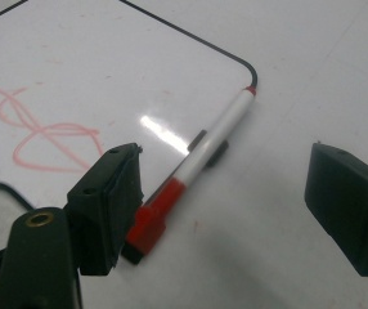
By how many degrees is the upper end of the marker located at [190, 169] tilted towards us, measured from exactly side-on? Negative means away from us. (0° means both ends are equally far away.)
-25

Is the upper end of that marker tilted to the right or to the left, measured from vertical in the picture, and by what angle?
To the right by 38 degrees.

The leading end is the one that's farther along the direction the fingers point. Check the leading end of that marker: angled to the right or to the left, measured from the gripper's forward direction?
To the right.

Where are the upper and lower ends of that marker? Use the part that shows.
[253, 87] and [123, 256]

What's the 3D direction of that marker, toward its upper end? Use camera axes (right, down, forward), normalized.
(0.57, -0.71, 0.40)

